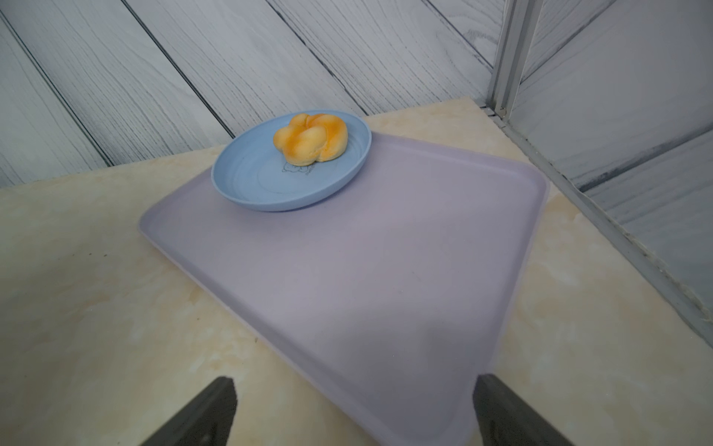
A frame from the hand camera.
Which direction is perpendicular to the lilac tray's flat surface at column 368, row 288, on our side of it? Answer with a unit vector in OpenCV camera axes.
[-0.12, -0.69, -0.71]

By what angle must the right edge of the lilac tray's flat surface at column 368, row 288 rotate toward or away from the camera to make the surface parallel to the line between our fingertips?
Turn it away from the camera by 8 degrees.

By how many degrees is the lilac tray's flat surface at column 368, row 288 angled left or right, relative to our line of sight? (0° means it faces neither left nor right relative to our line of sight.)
Left by 6 degrees.

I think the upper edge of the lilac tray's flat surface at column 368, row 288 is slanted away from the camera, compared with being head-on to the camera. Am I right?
Yes.

